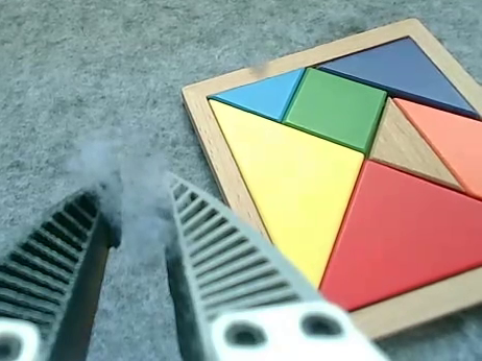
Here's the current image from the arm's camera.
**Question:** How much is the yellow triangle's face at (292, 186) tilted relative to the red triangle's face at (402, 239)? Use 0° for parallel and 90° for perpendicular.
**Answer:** 1 degree

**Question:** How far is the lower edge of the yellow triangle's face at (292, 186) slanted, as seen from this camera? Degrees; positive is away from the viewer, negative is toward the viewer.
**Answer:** -27

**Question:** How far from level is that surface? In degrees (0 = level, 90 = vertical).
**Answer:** 1 degree

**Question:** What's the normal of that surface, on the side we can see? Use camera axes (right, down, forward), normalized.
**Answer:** x=0.03, y=-0.46, z=-0.89

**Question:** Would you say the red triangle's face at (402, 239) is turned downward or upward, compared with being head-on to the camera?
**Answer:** upward

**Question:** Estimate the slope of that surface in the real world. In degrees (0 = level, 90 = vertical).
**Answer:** 1 degree

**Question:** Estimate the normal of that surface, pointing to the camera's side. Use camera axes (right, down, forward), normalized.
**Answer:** x=0.05, y=-0.45, z=-0.89

